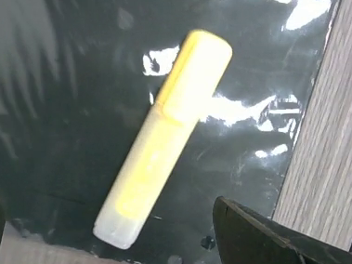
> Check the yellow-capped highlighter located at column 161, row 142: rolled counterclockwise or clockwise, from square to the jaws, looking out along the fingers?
CW
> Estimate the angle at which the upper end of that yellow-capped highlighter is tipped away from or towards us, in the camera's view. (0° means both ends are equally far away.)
5 degrees towards
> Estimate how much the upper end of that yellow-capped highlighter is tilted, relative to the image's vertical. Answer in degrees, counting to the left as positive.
-27
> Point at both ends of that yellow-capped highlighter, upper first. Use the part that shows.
column 215, row 35 and column 109, row 243
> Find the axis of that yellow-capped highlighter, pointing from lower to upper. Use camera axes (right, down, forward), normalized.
(0.45, -0.89, -0.04)
